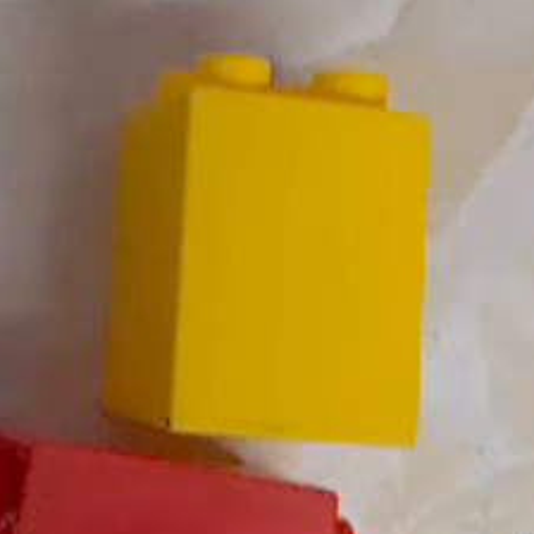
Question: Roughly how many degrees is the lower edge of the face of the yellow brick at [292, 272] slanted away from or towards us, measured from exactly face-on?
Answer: Towards by 1 degree

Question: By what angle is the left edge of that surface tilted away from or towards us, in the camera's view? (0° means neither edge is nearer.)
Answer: Towards by 21 degrees

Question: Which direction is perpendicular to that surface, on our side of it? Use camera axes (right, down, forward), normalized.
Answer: [0.35, -0.01, -0.94]

